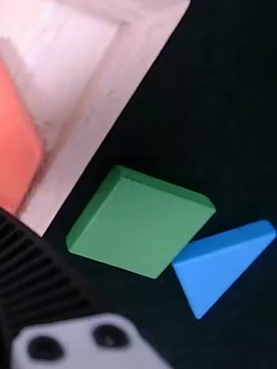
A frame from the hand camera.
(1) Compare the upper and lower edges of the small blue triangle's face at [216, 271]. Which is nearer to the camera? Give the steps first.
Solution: Normal (right, down, forward): x=0.26, y=0.60, z=-0.76
Result: upper
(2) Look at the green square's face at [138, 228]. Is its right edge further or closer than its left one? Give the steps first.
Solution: Normal (right, down, forward): x=0.26, y=0.59, z=-0.77
Result: further
